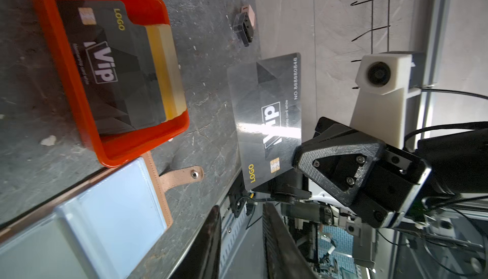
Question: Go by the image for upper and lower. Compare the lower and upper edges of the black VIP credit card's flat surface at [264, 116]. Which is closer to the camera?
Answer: The upper edge.

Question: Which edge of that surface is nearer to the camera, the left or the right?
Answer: The left edge.

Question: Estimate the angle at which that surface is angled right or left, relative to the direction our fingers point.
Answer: 24 degrees right.

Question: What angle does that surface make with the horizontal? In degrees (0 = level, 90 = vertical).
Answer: 44 degrees.

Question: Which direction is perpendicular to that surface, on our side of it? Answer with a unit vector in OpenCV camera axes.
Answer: x=0.41, y=0.40, z=-0.82

